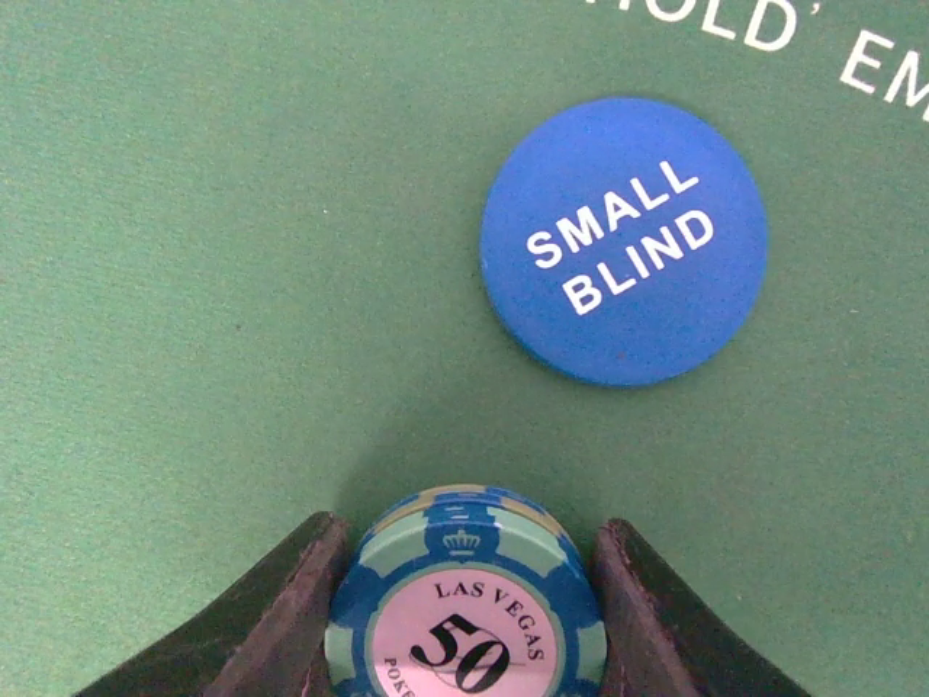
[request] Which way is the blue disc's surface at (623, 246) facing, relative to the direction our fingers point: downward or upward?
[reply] Up.
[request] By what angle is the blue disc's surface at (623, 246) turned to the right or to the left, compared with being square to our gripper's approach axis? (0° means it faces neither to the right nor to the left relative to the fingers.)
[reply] 1 deg right.
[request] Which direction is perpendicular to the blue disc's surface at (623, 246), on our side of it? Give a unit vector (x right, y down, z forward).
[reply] [-0.01, -0.02, -1.00]
